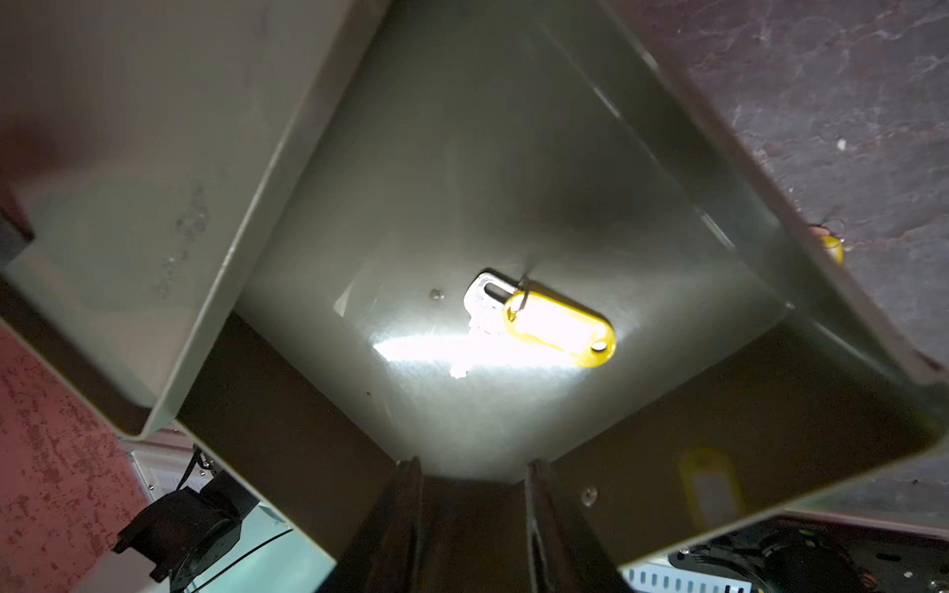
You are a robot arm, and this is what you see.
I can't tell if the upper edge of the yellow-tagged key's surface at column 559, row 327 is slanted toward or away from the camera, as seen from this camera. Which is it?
toward
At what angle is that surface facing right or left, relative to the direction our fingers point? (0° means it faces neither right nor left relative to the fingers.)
11° left
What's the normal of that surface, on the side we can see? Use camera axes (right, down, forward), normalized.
x=-0.19, y=0.38, z=-0.90
